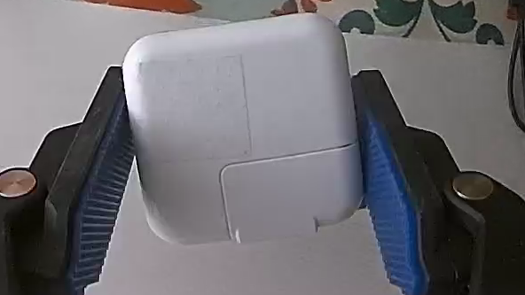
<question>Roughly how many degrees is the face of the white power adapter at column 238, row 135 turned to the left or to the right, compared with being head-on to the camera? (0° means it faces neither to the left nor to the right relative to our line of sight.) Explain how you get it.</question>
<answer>Normal (right, down, forward): (0.05, 0.20, -0.98)
Result: 0°</answer>
